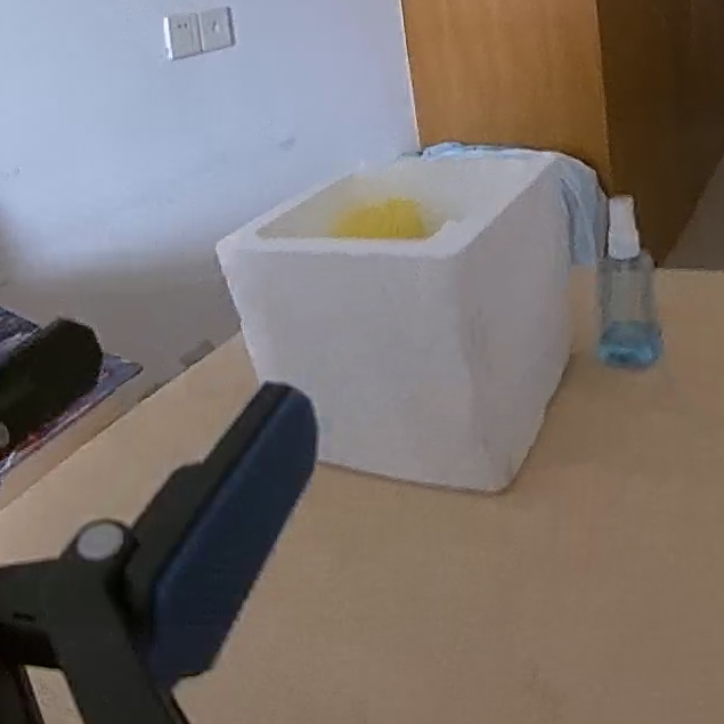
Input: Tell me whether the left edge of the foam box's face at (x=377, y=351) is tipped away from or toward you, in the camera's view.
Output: Away from me.
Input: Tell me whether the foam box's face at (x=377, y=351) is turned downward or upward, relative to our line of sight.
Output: Downward.
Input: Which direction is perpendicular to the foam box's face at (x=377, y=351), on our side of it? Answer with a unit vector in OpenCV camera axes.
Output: (-0.51, 0.52, -0.68)
